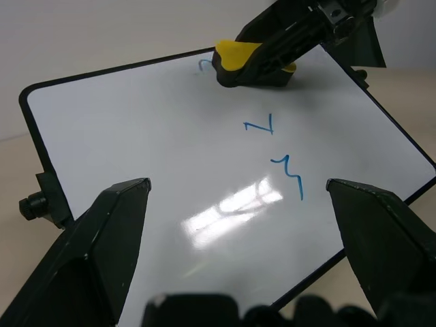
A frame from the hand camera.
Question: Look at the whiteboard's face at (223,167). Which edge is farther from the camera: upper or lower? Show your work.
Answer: Normal (right, down, forward): x=0.21, y=-0.50, z=-0.84
Result: upper

